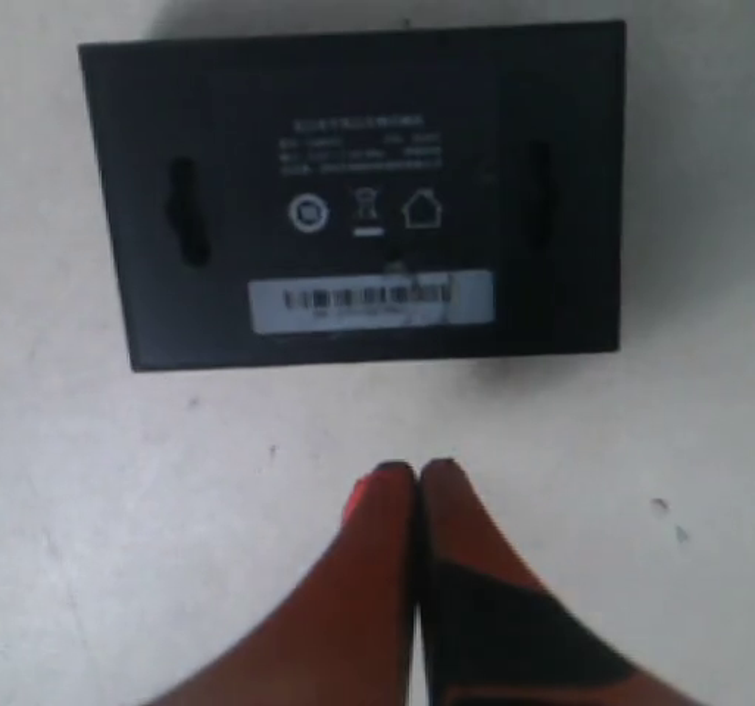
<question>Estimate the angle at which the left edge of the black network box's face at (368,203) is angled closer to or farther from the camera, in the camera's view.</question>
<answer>2° farther from the camera</answer>
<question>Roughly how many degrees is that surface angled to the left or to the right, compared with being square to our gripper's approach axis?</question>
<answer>1° to the right</answer>
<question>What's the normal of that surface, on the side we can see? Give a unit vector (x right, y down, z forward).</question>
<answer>x=-0.03, y=0.29, z=-0.96</answer>
